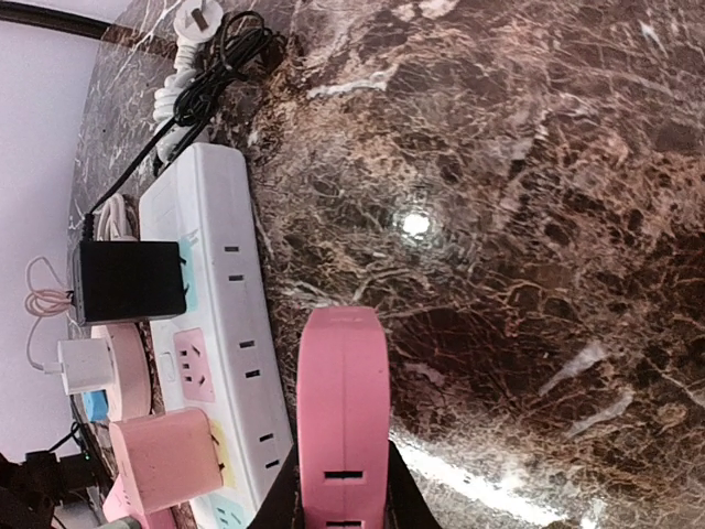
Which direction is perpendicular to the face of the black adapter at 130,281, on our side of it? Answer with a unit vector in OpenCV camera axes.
(0.75, -0.23, -0.62)
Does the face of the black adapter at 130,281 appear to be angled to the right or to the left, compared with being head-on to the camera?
right
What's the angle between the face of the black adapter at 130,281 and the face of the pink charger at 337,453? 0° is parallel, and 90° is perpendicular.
53°
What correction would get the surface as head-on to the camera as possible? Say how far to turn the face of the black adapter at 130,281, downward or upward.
turn it 11° down
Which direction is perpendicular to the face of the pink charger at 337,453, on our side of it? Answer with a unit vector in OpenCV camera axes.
(-0.01, 0.01, -1.00)
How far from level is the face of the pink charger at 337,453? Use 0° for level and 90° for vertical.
37°
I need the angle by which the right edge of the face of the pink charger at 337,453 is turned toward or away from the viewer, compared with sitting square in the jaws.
2° toward
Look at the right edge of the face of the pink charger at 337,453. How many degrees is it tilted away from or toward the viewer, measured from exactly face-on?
3° toward
